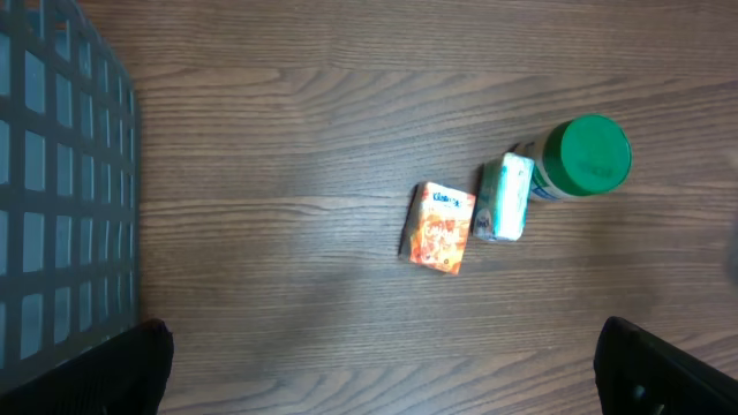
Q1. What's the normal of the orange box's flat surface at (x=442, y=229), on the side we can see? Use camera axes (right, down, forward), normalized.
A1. x=0.20, y=-0.06, z=-0.98

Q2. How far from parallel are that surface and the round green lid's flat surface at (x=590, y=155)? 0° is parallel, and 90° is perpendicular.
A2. 2 deg

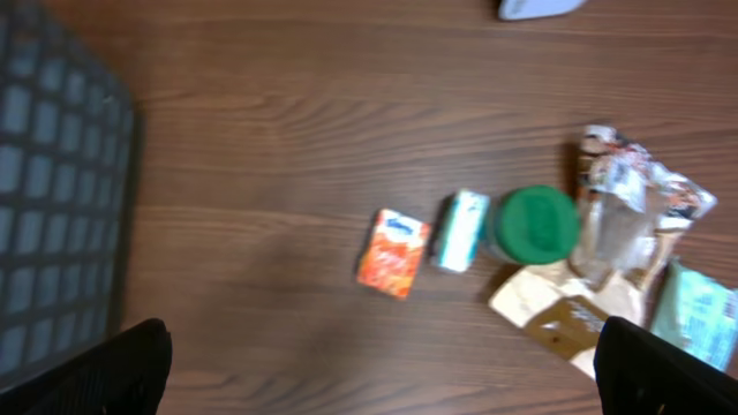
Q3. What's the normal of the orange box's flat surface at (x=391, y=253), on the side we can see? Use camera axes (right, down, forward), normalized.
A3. x=0.07, y=-0.10, z=-0.99

